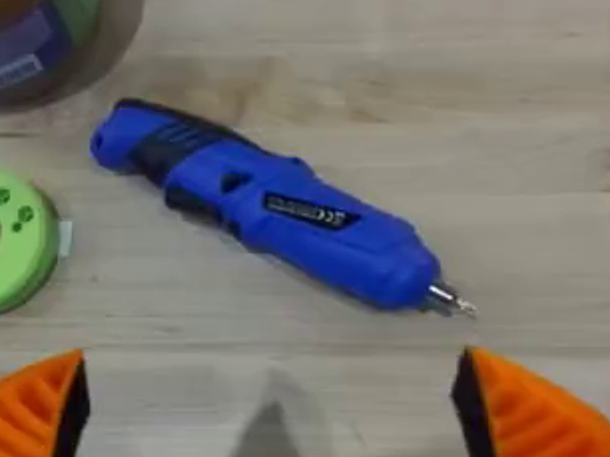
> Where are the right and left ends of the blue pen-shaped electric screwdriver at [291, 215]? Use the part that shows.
[474, 313] and [104, 115]
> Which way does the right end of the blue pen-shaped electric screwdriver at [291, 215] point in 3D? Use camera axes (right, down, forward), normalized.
[0.84, 0.45, -0.29]
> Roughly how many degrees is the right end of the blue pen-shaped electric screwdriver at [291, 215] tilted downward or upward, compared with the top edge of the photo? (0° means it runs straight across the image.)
Down by 28 degrees.
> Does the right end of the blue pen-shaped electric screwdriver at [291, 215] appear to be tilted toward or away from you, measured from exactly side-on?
Toward.
